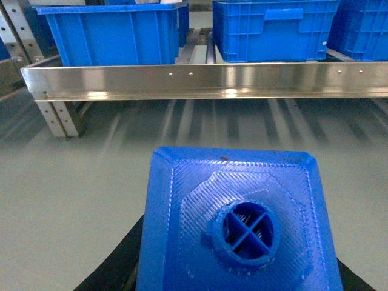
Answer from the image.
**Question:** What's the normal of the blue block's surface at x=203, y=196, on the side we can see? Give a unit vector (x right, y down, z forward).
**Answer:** x=0.00, y=-0.26, z=-0.97

